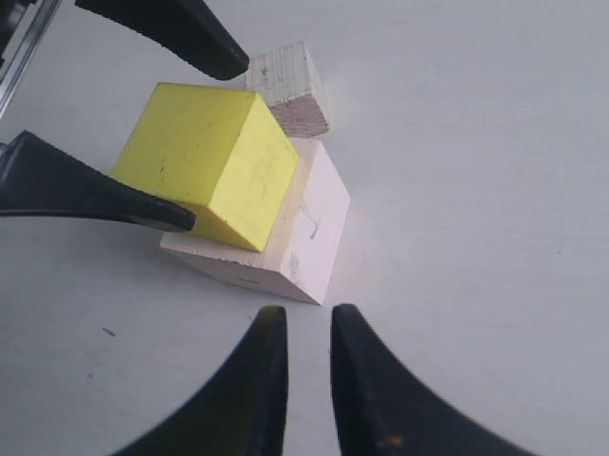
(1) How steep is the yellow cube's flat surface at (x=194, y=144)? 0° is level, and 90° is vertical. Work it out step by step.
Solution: Normal (right, down, forward): (-0.32, -0.37, -0.87)
Up: (-0.33, -0.36, -0.87)
Result: 1 degree.
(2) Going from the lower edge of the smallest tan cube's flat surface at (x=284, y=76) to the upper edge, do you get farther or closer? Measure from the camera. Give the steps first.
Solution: Normal (right, down, forward): (-0.33, -0.35, -0.88)
Result: Farther.
